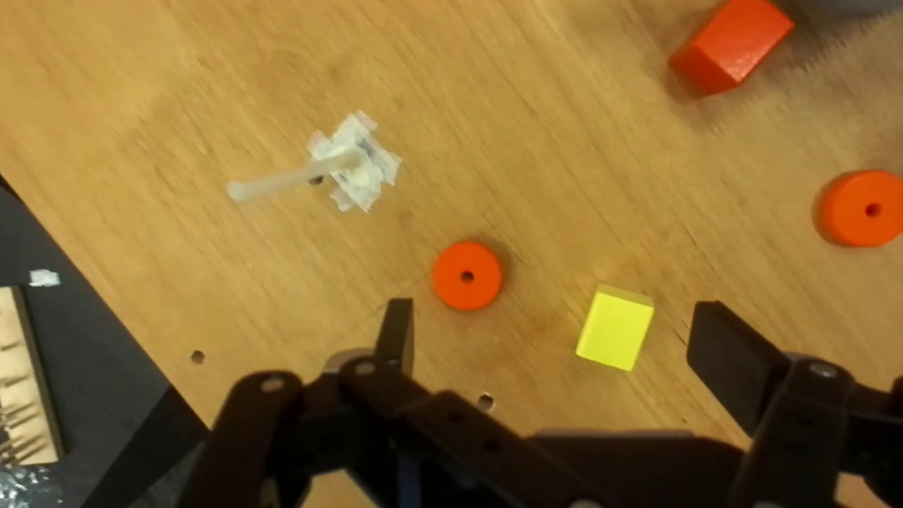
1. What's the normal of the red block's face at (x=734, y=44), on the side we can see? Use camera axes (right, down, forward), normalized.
x=-0.13, y=0.15, z=-0.98
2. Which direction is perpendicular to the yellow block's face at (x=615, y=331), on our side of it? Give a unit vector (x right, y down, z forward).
x=-0.14, y=0.14, z=-0.98
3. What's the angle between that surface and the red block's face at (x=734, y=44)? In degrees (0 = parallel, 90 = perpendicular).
1°
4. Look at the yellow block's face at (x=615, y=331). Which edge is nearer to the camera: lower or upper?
upper
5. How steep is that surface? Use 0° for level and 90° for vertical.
2°
